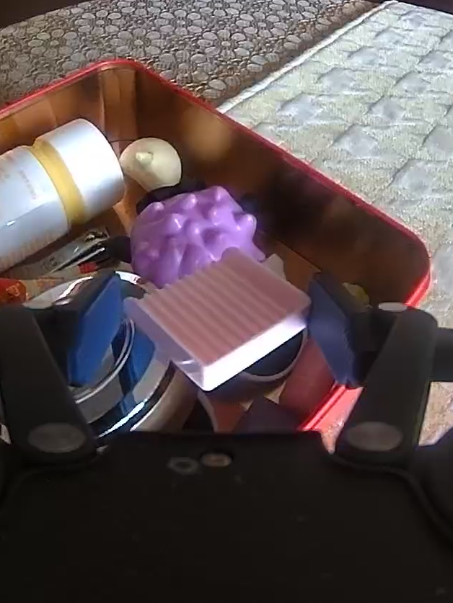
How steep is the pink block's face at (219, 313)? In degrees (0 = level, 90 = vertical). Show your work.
Normal (right, down, forward): (-0.04, -0.67, -0.74)
Up: (0.05, -0.55, -0.84)
Result: 10°
